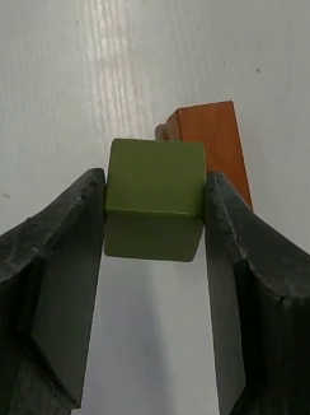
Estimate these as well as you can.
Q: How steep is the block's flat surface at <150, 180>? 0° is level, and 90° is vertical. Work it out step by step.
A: Normal (right, down, forward): x=0.09, y=-0.50, z=-0.86
Up: x=0.11, y=0.03, z=-0.99
Result: 32°.
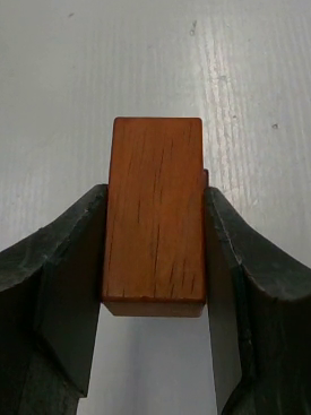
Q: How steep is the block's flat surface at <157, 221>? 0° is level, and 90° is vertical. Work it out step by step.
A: Normal (right, down, forward): x=-0.05, y=-0.35, z=-0.94
Up: x=-0.13, y=-0.13, z=-0.98
Result: 14°.
